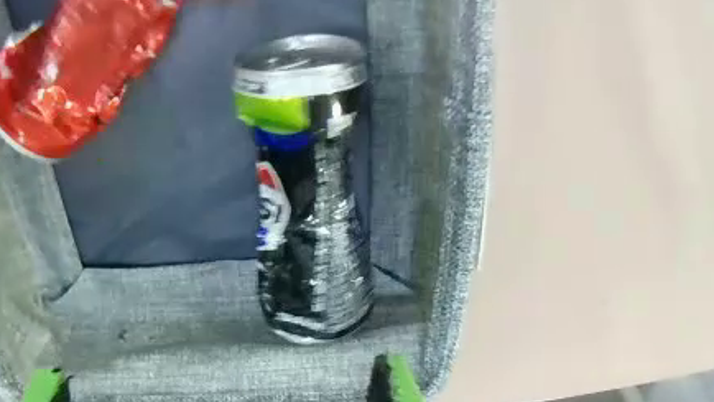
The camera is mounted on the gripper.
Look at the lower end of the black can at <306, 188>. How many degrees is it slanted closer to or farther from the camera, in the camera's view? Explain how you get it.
Ends: lower <312, 342>; upper <294, 34>
Axis, upper to lower (right, down, forward): x=0.01, y=0.89, z=0.46
Result: Farther by 28°
